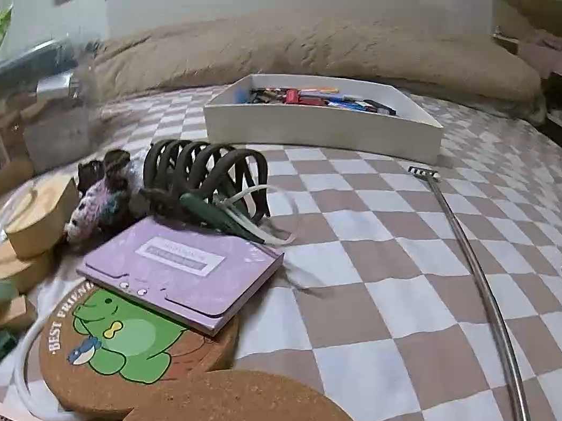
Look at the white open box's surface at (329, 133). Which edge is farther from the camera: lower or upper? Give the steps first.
Normal (right, down, forward): x=-0.11, y=0.45, z=-0.89
Result: Lower.
